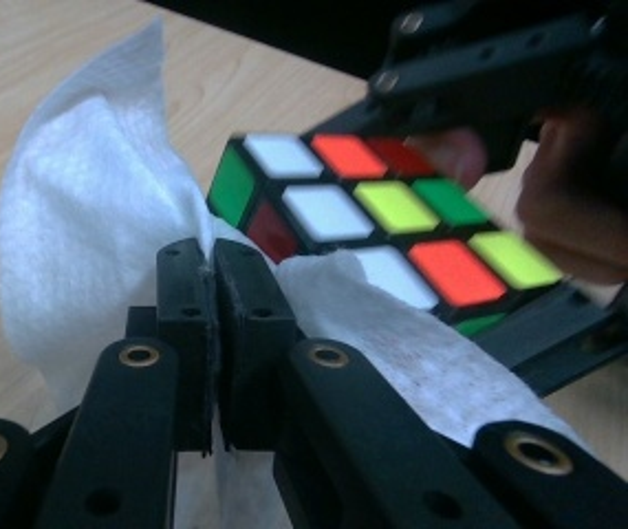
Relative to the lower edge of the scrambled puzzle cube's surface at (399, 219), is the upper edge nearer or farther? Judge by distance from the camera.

Farther.

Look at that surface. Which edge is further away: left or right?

Right.

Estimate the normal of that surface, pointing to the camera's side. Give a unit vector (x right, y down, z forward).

(0.39, -0.66, -0.64)

